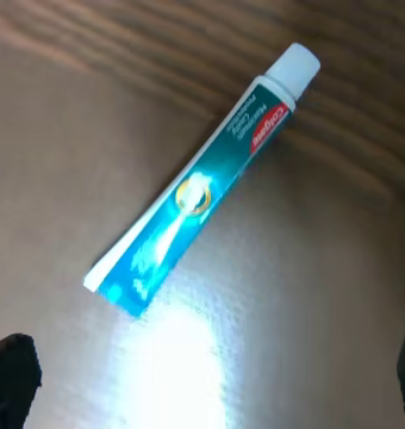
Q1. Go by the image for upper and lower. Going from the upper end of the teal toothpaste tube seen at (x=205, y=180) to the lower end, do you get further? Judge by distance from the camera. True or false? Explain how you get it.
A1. Ends: lower (x=106, y=303); upper (x=310, y=51)
Axis, upper to lower (right, down, forward): [-0.62, 0.75, 0.23]
Result: true

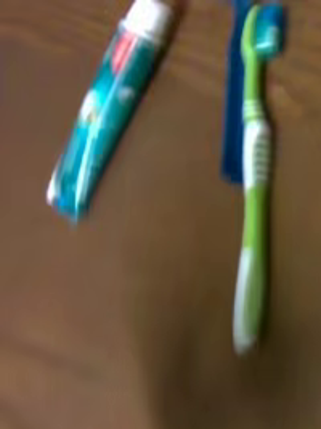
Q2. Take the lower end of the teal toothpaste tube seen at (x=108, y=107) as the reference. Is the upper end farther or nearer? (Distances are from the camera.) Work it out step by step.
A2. Ends: upper (x=157, y=0); lower (x=59, y=214)
Axis, lower to upper (right, down, forward): [0.38, -0.85, -0.36]
Result: nearer

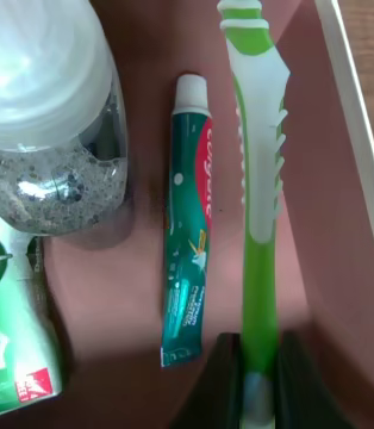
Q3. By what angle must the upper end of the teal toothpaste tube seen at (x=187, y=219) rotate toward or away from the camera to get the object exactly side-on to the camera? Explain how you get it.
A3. Ends: upper (x=193, y=75); lower (x=183, y=366)
Axis, lower to upper (right, down, forward): [0.03, -0.99, 0.10]
Result: turn it toward the camera by 6 degrees

